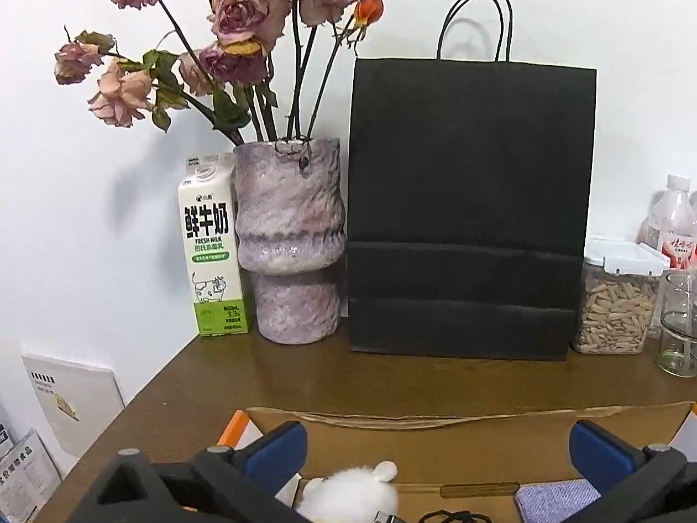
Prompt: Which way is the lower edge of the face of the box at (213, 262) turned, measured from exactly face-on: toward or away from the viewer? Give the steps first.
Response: Normal (right, down, forward): (0.02, 0.26, -0.97)
Result: Away

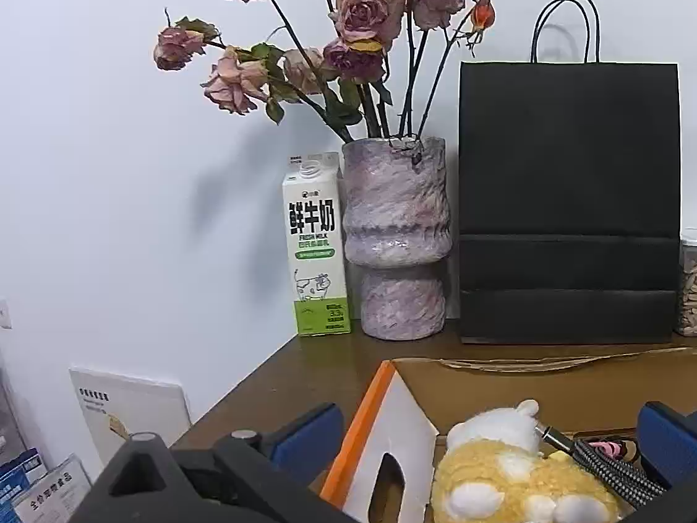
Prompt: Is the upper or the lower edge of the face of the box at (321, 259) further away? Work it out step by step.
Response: Normal (right, down, forward): (-0.12, 0.17, -0.98)
Result: Lower

